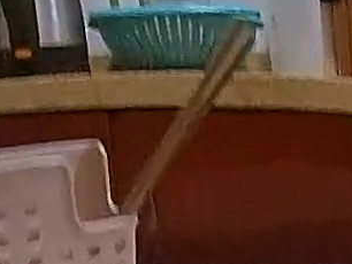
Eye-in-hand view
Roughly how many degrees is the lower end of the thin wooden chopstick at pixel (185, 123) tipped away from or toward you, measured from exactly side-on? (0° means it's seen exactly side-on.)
Away from me by 4 deg
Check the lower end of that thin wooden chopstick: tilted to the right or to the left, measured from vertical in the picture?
To the left
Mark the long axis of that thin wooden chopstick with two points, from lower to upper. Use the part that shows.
(124, 213) and (245, 34)
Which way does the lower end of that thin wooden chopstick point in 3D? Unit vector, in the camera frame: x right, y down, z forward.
[-0.56, 0.82, 0.09]
